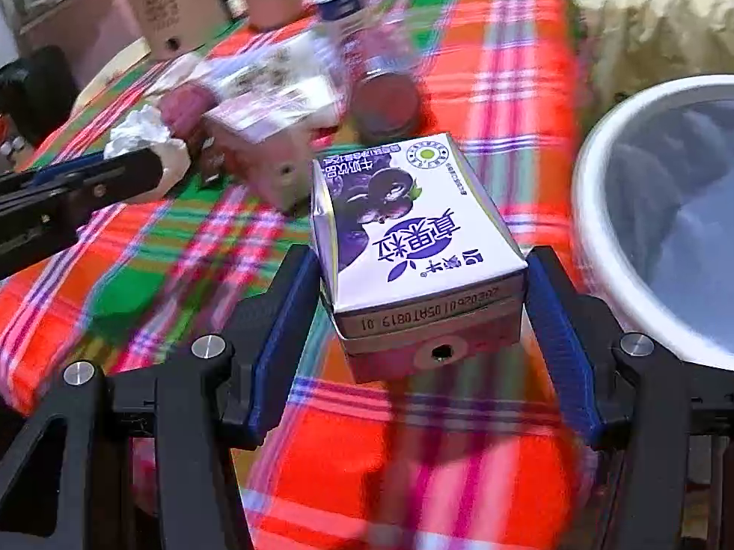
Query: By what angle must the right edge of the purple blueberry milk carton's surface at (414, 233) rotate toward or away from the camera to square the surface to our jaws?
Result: turn it away from the camera by 7 degrees
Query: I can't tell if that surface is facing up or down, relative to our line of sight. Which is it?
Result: up
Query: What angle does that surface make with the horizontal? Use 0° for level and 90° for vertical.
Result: 4 degrees
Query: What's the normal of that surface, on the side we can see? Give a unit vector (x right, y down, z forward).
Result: x=-0.19, y=-0.61, z=-0.77
